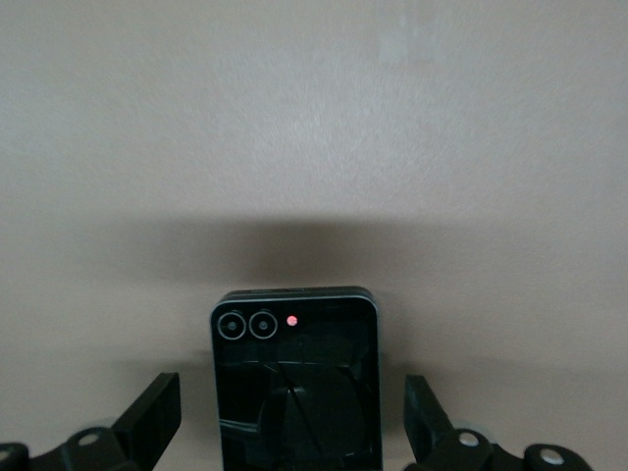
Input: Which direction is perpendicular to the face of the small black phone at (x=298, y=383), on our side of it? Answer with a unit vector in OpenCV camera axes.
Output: x=-0.03, y=0.07, z=-1.00
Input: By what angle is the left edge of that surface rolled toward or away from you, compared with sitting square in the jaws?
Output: 1° away
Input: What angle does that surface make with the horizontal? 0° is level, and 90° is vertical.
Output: 5°
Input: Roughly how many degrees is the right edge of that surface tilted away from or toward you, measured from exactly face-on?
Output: 4° toward
